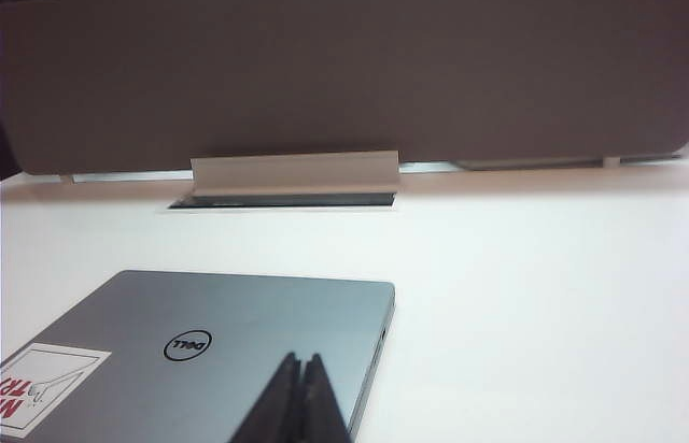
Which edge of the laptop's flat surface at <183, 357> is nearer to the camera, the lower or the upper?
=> lower
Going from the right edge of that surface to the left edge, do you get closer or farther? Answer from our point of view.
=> farther
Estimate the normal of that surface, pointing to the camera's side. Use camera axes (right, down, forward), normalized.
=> (-0.11, -0.90, -0.42)
